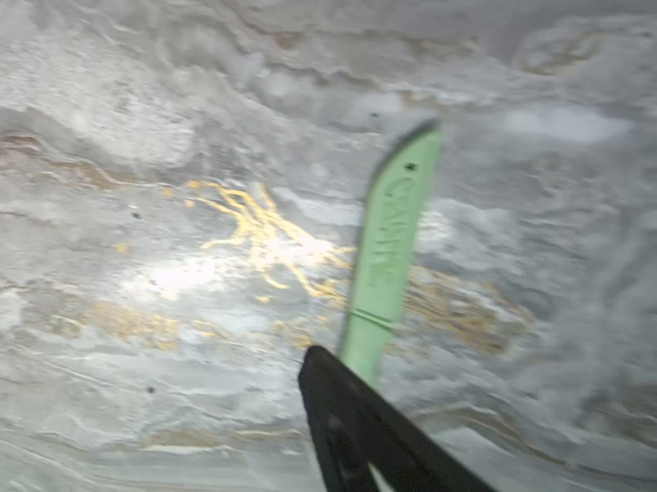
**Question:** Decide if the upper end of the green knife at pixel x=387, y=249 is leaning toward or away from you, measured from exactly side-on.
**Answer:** Toward.

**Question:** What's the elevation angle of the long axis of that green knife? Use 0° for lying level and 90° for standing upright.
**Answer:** 4°.

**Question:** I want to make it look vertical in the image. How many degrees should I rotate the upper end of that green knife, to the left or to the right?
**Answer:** Turn it 13° left.

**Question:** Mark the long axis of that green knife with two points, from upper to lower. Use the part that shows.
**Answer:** x=417, y=122 and x=356, y=379

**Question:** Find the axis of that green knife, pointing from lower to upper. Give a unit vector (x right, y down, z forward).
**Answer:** (0.21, -0.90, -0.39)

